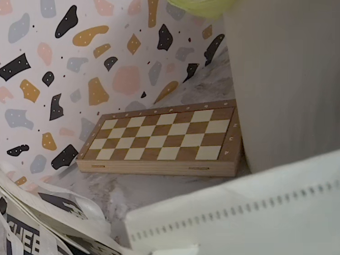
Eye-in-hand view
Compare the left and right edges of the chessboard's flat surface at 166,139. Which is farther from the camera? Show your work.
Normal (right, down, forward): x=-0.22, y=-0.77, z=-0.60
Result: Left.
